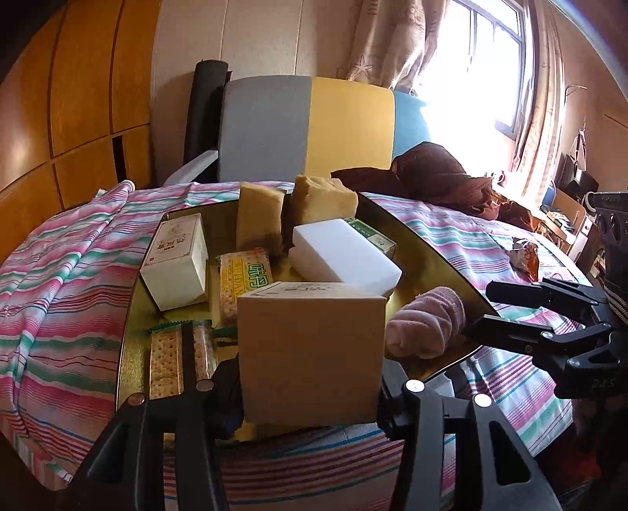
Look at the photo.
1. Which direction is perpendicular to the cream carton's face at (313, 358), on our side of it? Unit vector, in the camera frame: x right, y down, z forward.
[-0.03, -0.09, -1.00]
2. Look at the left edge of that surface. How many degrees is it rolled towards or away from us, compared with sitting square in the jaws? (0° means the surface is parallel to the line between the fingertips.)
away by 3°
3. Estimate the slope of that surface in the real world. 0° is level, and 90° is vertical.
50°
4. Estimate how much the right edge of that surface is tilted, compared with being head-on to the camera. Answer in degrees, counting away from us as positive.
-2
